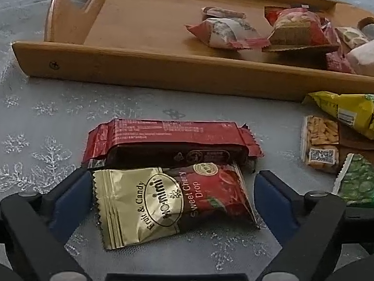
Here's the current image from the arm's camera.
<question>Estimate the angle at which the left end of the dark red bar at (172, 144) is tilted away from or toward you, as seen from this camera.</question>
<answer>Toward by 8 deg.</answer>
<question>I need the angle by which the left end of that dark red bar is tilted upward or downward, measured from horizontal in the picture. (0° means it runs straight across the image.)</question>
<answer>0 deg.</answer>
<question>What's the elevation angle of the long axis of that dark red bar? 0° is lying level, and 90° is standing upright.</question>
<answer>2 deg.</answer>
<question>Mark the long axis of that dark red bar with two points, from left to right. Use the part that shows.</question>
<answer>(81, 142) and (262, 143)</answer>
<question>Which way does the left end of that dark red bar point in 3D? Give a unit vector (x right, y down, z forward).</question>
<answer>(-0.99, 0.00, -0.17)</answer>
